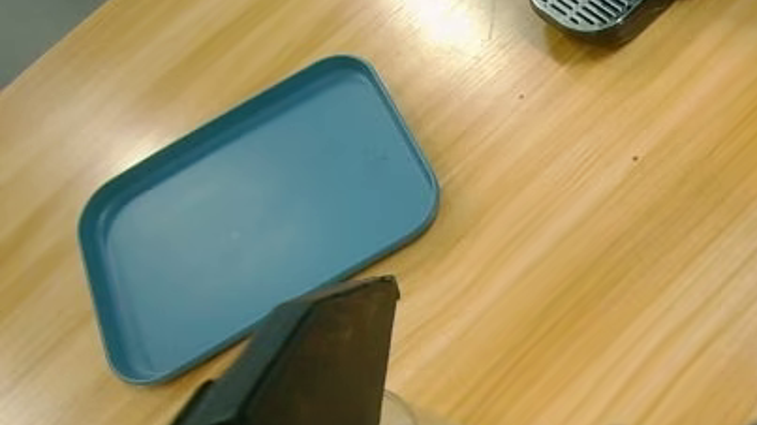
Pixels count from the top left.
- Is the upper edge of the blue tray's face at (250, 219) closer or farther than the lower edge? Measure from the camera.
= farther
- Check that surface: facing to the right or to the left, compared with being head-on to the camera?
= left
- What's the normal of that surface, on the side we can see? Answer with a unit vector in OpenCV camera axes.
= [-0.46, -0.45, -0.76]
